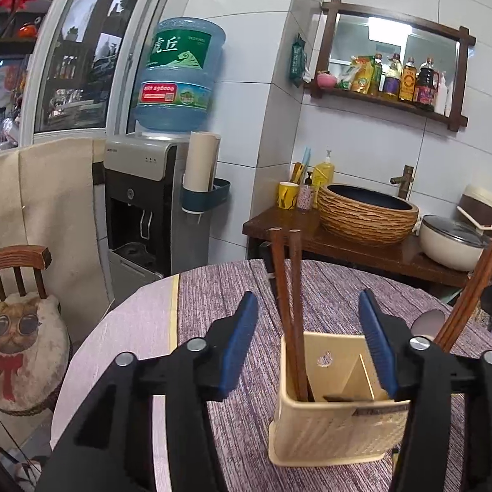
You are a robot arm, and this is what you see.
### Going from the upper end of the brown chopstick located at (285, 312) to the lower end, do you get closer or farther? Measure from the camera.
Farther

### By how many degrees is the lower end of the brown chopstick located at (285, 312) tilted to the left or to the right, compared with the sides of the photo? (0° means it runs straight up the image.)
7° to the right

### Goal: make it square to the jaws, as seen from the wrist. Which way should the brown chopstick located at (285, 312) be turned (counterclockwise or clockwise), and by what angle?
Turn it 5° clockwise

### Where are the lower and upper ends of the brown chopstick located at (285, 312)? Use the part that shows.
(297, 396) and (275, 227)

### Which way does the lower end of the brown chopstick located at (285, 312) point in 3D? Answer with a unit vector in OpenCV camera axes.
(0.12, 0.98, 0.18)

